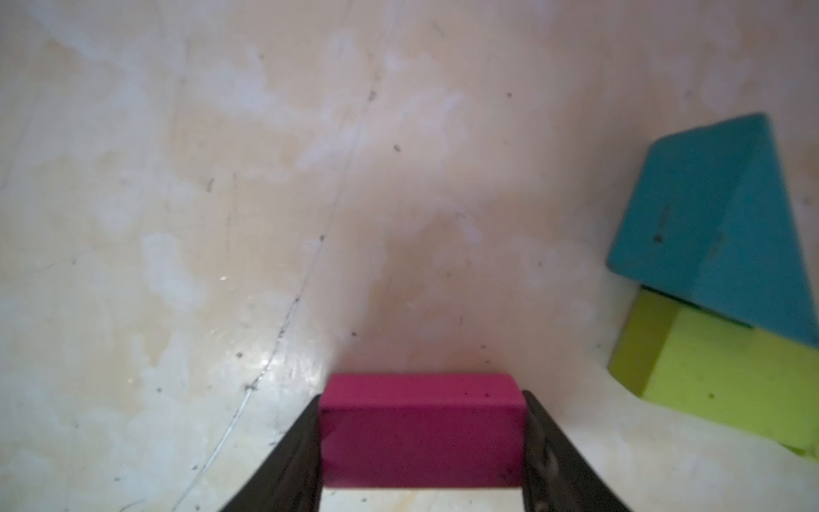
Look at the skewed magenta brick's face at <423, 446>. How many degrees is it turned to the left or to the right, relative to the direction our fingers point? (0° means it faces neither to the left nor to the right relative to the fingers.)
1° right
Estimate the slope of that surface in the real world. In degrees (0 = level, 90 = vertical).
2°
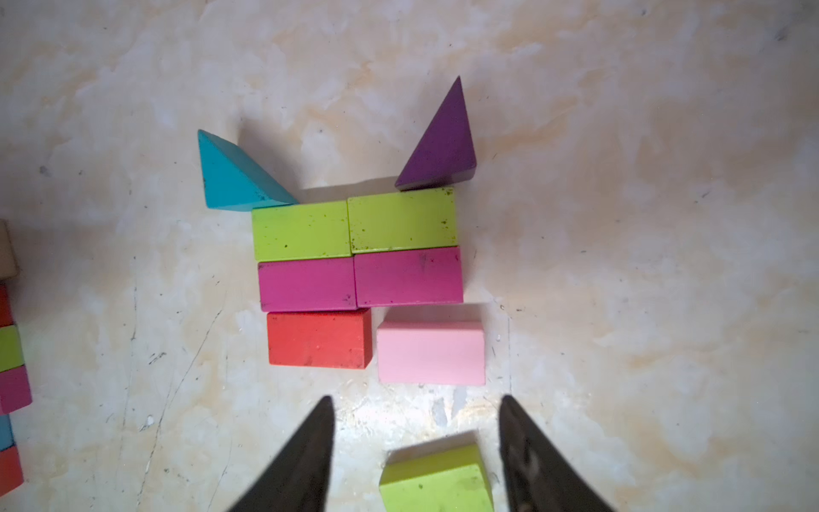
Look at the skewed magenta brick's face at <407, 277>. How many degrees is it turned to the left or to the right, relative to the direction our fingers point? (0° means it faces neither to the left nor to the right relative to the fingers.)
9° left
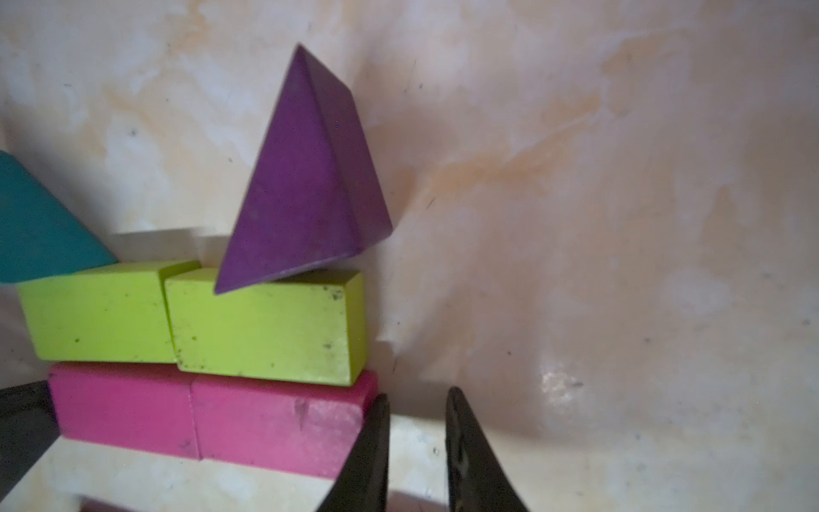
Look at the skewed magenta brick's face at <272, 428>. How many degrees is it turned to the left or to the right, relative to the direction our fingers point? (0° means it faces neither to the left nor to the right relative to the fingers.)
9° left
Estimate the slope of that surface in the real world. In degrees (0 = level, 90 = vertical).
0°
